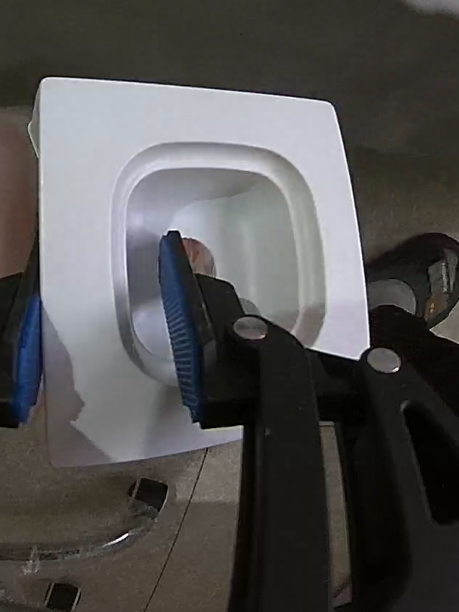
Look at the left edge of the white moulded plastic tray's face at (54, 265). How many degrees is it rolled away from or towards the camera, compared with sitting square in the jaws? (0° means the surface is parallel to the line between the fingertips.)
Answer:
10° towards
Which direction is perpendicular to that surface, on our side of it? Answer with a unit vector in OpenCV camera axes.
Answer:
(0.43, -0.02, -0.90)
